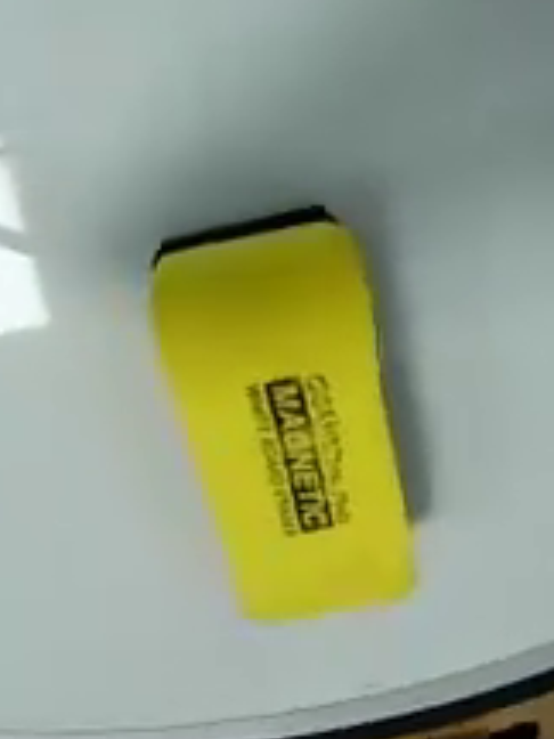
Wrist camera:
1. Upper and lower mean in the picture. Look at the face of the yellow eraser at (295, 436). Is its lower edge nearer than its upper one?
Nope.
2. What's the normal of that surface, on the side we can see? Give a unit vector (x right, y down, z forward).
[0.05, 0.40, -0.91]
